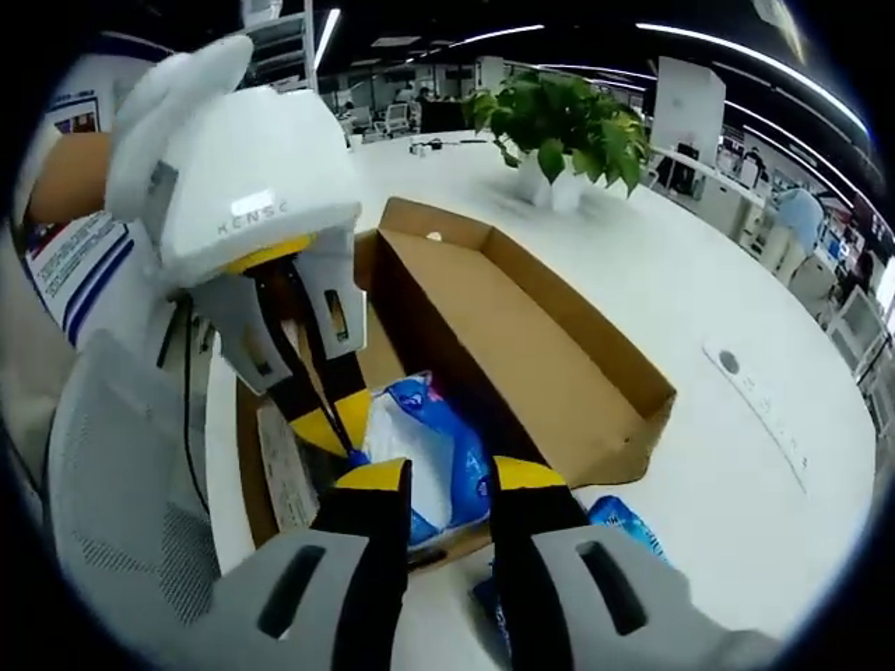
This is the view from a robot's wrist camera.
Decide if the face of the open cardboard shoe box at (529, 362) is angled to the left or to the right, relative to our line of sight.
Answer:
Right
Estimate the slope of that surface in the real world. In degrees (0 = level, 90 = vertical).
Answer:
29°
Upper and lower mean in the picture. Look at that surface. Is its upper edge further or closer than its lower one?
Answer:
Further
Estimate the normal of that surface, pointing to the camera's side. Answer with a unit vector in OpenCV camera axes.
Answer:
x=0.41, y=-0.76, z=-0.50
